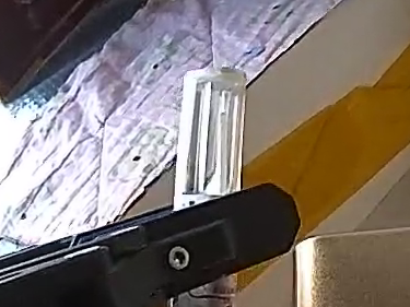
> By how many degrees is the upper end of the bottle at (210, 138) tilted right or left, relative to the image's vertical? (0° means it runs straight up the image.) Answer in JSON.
{"direction": "right", "degrees": 5}
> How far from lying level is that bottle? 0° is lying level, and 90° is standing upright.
31°
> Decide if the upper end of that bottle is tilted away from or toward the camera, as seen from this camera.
away
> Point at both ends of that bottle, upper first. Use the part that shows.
(216, 66) and (205, 210)
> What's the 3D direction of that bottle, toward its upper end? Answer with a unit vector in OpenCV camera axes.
x=0.07, y=-0.99, z=0.15
